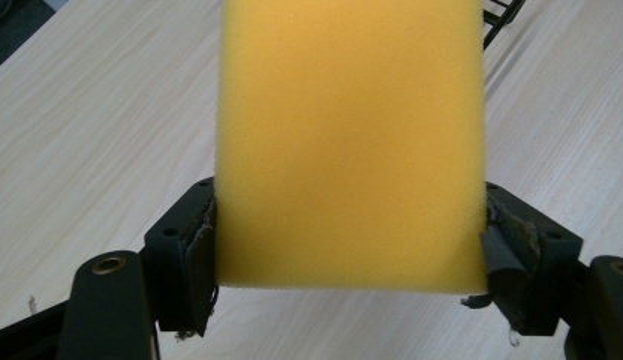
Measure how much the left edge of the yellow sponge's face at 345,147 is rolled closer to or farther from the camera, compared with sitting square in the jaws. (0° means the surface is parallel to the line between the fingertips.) 2° farther.
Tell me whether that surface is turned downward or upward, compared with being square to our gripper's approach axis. Up.
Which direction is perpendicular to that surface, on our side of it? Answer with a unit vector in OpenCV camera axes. x=-0.04, y=-0.06, z=-1.00
